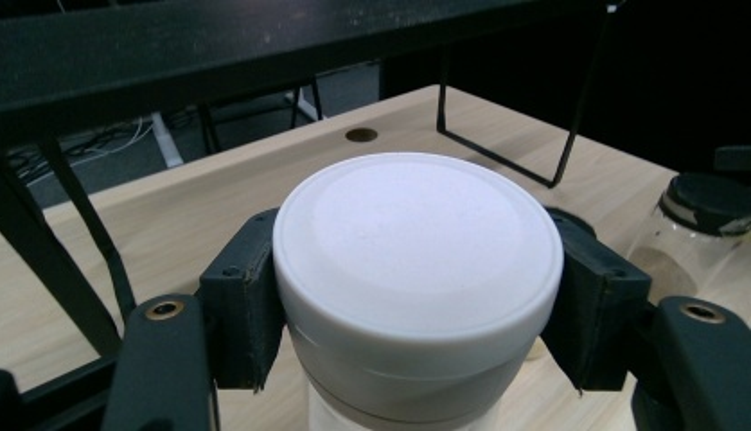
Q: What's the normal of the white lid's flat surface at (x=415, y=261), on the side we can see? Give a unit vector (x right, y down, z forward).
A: [0.01, -0.76, -0.65]
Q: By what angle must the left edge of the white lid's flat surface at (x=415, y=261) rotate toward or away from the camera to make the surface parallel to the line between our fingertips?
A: 0 degrees
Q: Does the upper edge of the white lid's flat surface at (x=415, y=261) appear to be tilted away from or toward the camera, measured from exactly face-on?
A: away from the camera
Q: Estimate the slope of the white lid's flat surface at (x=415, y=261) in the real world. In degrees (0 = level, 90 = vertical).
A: 3 degrees
